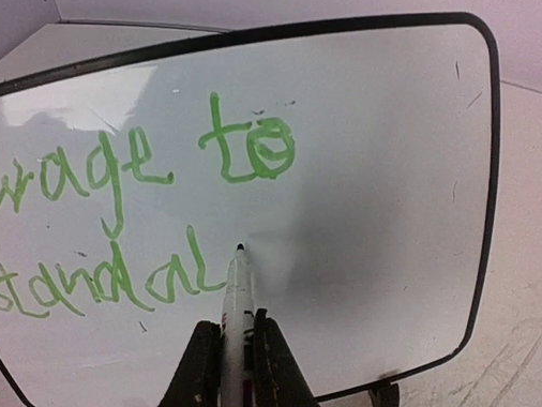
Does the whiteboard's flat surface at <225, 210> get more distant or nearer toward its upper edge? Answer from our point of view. nearer
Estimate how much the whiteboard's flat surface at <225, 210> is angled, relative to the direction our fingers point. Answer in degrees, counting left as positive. -2
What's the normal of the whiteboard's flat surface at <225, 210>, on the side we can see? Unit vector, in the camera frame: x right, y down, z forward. x=0.13, y=0.36, z=-0.92
